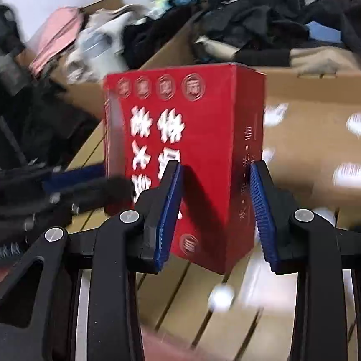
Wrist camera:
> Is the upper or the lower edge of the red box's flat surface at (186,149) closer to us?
the upper edge
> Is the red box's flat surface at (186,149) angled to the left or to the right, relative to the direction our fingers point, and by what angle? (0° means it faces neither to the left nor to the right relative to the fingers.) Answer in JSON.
{"direction": "left", "degrees": 36}
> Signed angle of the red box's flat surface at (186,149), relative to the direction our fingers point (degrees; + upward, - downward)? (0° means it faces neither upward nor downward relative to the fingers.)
13
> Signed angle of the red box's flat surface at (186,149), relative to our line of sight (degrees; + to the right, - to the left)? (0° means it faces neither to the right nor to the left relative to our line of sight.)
-42
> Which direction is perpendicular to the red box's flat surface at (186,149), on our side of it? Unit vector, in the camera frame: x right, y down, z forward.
x=-0.68, y=0.26, z=-0.69
